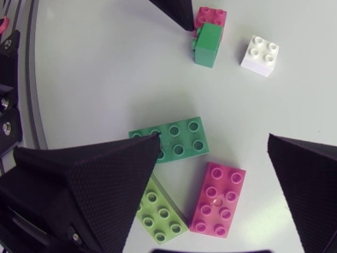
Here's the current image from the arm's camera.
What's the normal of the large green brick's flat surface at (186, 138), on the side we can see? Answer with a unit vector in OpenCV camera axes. (-0.11, -0.21, -0.97)
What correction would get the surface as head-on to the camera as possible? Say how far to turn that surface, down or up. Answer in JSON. {"turn": "down", "degrees": 9}
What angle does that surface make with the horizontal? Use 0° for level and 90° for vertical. 2°
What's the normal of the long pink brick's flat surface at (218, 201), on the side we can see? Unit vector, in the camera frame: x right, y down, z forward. (-0.12, -0.15, -0.98)
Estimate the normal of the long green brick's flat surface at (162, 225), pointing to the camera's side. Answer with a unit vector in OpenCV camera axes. (-0.06, -0.20, -0.98)
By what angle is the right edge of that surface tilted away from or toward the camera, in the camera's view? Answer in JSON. {"direction": "toward", "degrees": 6}
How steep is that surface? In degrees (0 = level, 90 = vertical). 4°
